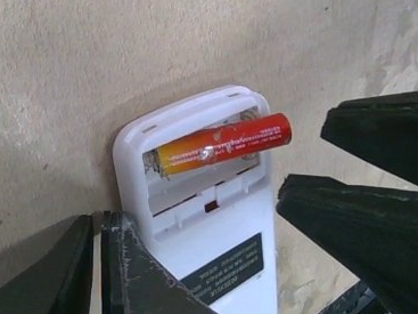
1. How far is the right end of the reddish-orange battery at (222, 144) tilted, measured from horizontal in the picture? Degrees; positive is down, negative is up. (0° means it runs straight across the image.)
-15
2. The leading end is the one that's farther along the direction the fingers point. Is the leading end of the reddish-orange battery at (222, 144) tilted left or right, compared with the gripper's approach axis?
right
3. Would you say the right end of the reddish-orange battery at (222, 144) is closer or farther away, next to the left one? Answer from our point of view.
farther away
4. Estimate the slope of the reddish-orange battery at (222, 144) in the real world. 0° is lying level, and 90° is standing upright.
15 degrees
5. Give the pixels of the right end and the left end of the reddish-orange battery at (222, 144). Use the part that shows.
(290, 125) and (156, 161)
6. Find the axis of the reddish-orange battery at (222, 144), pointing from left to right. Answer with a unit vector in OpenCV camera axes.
(0.90, -0.25, 0.36)
